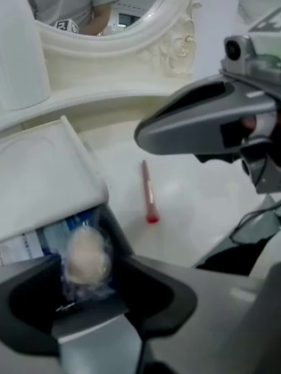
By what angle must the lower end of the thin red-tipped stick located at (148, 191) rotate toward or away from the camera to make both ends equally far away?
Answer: turn it away from the camera by 31°
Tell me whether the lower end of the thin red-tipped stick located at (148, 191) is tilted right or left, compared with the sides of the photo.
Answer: right
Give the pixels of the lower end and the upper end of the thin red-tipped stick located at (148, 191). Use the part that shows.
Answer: (152, 223) and (143, 160)
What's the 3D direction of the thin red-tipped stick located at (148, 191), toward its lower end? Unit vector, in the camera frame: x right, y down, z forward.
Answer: [0.11, 0.84, -0.53]
